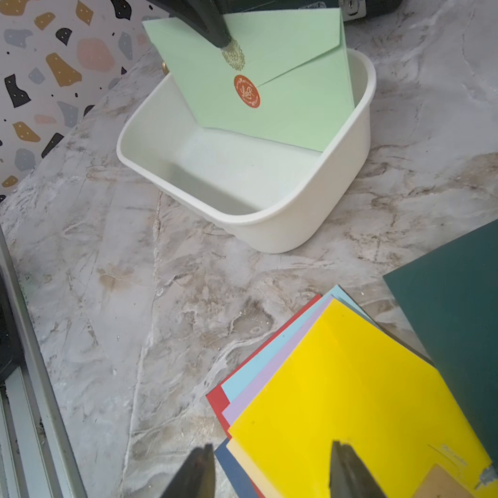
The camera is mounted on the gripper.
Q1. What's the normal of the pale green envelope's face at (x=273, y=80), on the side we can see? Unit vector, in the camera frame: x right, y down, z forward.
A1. x=-0.62, y=0.71, z=-0.34

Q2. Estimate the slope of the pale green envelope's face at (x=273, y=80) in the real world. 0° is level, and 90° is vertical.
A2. 81 degrees.

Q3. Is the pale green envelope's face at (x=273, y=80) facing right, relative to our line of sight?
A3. No.

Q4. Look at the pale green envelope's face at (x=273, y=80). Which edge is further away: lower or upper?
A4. Lower.

